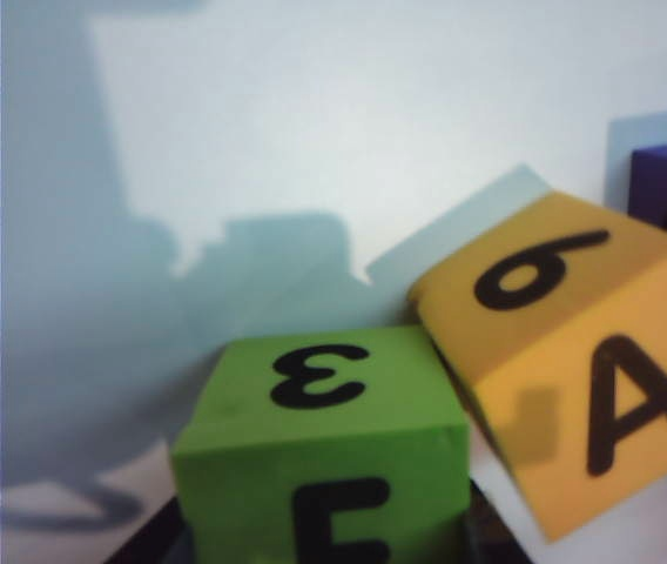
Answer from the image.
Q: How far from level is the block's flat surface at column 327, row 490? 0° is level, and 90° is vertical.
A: 11°.
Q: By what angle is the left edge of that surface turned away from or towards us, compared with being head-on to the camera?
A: 1° towards.
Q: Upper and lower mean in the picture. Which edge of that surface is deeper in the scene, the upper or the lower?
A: Lower.
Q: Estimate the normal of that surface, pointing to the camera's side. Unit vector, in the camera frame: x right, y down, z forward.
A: x=0.01, y=0.26, z=-0.97
